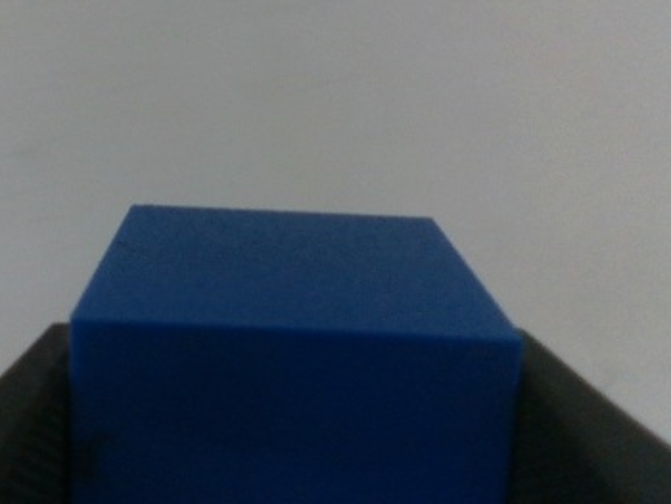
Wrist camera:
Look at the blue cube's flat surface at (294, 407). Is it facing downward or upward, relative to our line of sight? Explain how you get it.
Normal (right, down, forward): [0.15, 0.20, -0.97]
Result: Down
